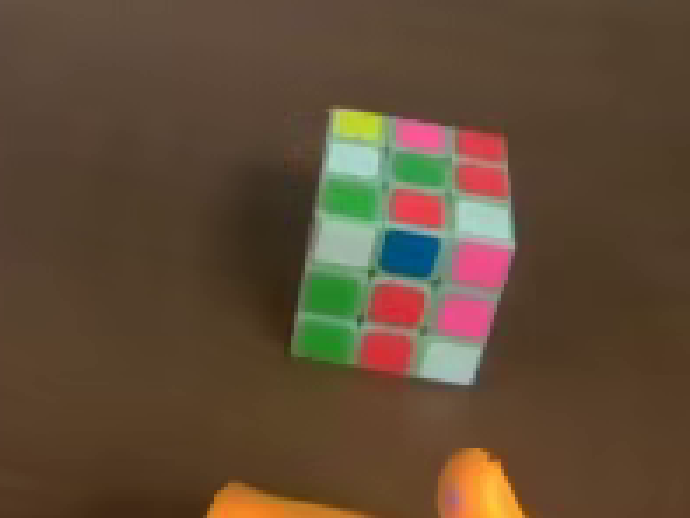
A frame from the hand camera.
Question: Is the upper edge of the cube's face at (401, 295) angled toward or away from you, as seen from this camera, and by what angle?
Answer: Toward by 43°.

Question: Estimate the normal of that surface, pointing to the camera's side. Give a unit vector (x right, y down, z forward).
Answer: x=-0.07, y=0.66, z=-0.75

